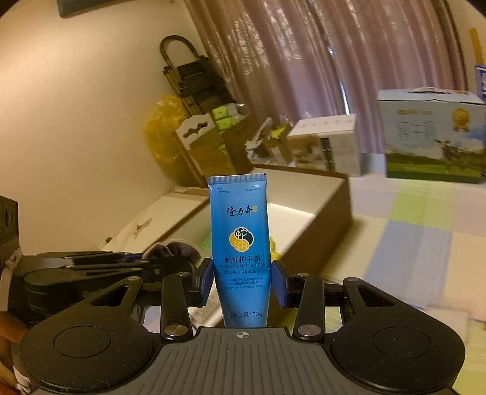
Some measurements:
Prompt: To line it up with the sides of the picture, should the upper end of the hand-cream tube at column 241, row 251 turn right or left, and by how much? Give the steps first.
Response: Ends: upper column 237, row 174; lower column 245, row 328
Result: Turn it right by 3 deg.

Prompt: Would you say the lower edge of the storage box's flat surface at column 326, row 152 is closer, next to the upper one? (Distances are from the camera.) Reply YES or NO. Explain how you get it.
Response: Normal (right, down, forward): (-0.46, 0.60, -0.65)
Result: NO

